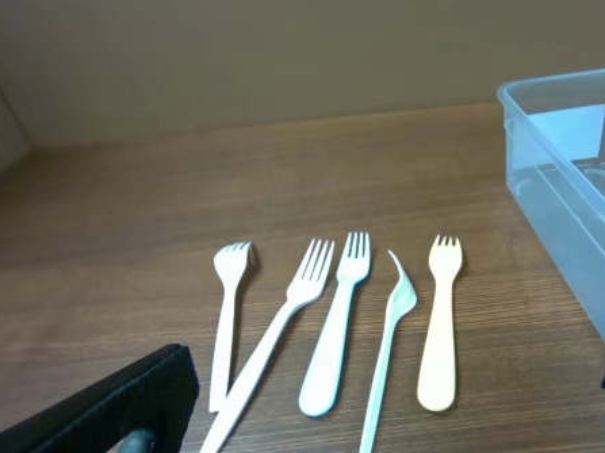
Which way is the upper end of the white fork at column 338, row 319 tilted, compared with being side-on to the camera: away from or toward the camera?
away

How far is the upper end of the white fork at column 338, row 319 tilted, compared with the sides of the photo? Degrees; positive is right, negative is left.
15

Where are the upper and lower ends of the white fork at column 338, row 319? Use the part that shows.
column 362, row 231 and column 311, row 416

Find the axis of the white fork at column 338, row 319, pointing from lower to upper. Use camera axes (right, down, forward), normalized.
x=0.27, y=-0.62, z=0.74

